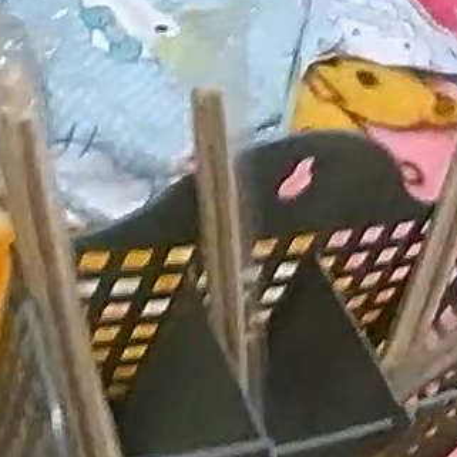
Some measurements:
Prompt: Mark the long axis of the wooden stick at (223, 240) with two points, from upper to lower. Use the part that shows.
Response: (204, 88) and (240, 391)

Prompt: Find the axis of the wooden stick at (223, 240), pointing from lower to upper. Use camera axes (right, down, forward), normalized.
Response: [-0.10, -0.83, -0.55]

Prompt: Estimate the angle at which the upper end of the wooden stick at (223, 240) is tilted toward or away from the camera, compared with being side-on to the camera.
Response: 35° toward

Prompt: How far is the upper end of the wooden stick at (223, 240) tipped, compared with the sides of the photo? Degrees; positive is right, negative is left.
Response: -7

